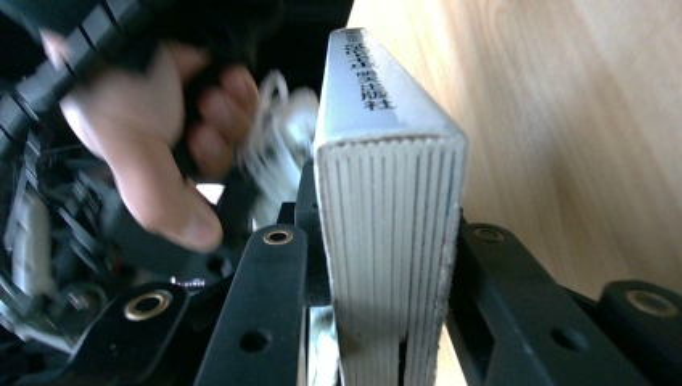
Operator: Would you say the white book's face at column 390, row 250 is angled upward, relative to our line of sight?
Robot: No
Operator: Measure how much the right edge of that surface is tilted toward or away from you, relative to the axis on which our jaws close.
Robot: 1° toward
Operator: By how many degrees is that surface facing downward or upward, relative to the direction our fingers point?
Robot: 11° down
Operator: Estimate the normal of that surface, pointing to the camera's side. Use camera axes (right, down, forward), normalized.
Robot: [-0.02, 0.48, -0.88]
